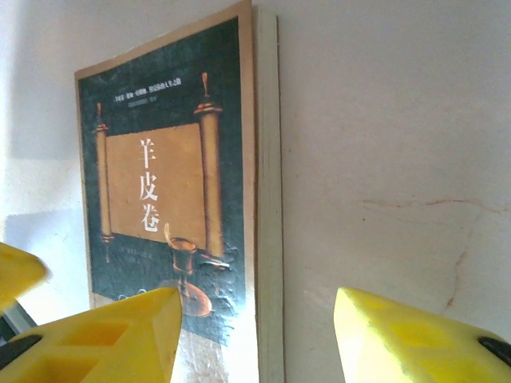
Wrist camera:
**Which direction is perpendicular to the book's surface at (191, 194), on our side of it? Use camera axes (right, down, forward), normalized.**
x=-0.58, y=0.08, z=-0.81

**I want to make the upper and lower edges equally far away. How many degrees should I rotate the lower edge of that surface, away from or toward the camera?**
turn it toward the camera by 7°

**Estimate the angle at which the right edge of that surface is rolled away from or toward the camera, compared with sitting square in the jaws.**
toward the camera by 35°

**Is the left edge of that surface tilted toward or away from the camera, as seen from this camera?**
away from the camera

